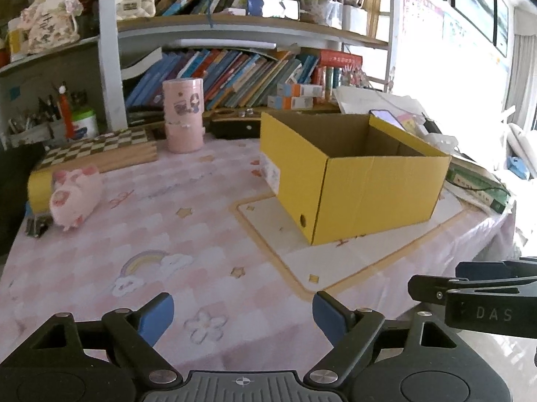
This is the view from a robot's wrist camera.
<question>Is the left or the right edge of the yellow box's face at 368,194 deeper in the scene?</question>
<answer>Right.</answer>
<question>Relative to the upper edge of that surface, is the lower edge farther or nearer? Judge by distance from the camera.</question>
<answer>Farther.</answer>
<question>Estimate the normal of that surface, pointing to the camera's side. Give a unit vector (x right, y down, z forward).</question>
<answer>[0.32, 0.51, -0.79]</answer>
